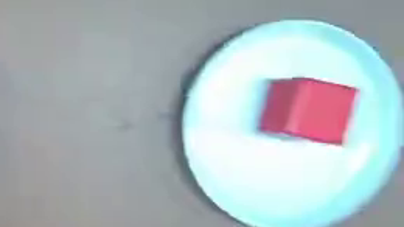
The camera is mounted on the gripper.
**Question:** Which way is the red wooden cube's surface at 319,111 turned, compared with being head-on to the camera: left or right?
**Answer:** right

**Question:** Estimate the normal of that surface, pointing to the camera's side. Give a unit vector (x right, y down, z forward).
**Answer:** [0.29, 0.02, -0.96]

